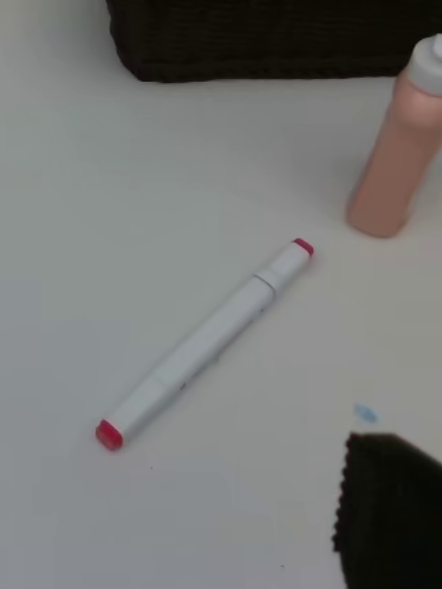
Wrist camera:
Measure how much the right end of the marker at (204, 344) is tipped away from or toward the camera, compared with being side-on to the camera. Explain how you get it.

Ends: right (310, 245); left (101, 442)
Axis, left to right (right, down, forward): x=0.63, y=-0.59, z=0.51
Result: 29 degrees away

